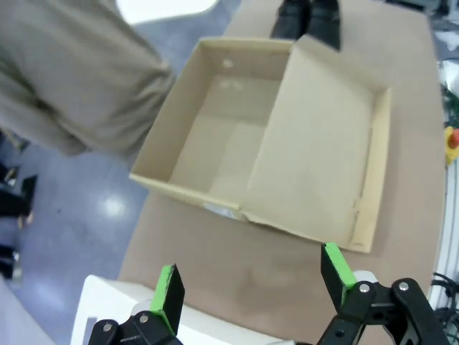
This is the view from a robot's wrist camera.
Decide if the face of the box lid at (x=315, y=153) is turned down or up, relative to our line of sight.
up
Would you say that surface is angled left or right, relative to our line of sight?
right
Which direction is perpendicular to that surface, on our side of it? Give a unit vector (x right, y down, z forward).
(0.29, -0.16, -0.94)
